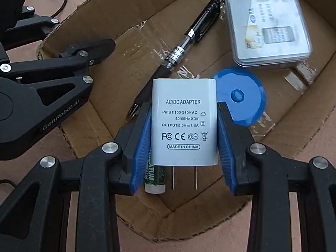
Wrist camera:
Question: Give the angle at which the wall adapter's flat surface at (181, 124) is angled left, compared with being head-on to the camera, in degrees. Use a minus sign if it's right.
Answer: 0

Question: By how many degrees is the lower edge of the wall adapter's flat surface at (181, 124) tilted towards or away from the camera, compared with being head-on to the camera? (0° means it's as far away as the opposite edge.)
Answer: 0°.

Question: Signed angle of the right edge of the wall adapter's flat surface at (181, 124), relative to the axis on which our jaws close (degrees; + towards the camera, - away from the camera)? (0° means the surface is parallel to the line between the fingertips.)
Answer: -1

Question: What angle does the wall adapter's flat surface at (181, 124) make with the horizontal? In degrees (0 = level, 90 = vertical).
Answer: 7°.

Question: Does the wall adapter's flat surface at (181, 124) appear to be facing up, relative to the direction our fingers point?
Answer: Yes.

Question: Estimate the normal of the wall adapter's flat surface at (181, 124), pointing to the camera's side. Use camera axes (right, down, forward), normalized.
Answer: [-0.06, 0.01, -1.00]

